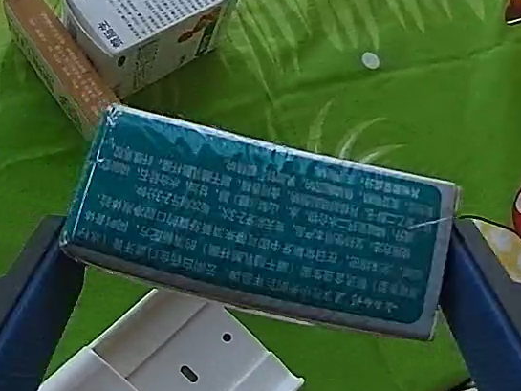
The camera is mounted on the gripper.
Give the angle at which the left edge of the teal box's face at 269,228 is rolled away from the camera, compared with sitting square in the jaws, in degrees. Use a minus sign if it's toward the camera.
-2
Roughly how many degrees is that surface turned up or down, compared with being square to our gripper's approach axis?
38° up.
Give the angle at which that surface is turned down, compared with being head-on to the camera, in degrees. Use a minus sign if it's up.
-7
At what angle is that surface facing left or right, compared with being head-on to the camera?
4° right.
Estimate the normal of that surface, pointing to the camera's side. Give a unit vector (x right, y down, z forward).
x=0.06, y=-0.17, z=-0.98
